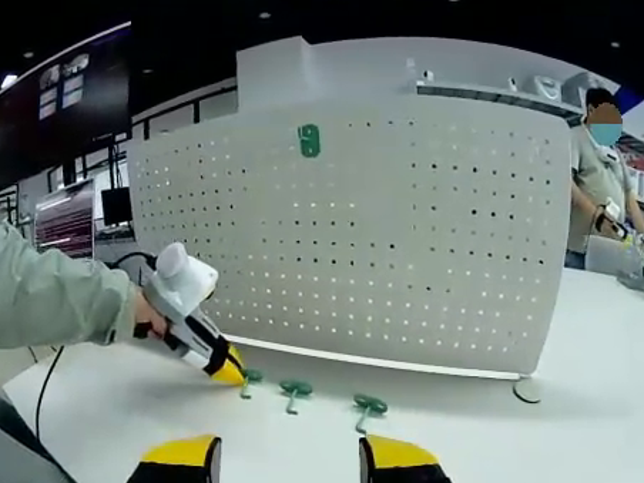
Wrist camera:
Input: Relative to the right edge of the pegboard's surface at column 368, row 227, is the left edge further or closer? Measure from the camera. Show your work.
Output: Normal (right, down, forward): (-0.29, 0.19, -0.94)
Result: further
